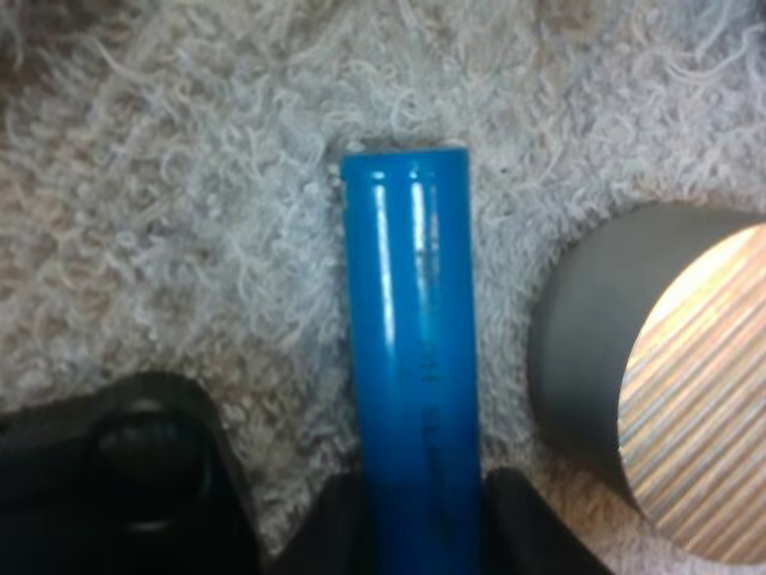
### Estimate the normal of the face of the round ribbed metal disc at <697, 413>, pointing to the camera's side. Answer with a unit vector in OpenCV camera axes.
[0.19, 0.18, -0.97]

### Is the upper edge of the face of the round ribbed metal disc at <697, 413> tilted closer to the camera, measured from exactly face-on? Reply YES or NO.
YES

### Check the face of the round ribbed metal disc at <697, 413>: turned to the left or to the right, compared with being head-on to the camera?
to the right

